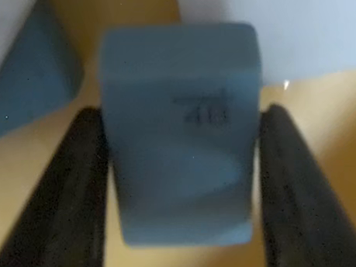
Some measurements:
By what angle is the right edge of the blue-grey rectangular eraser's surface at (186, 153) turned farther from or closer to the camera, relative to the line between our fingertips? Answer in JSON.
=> {"direction": "farther", "degrees": 5}
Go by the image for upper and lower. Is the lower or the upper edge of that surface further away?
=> The lower edge.
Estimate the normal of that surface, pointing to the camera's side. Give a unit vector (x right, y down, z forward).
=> [0.07, 0.73, -0.68]
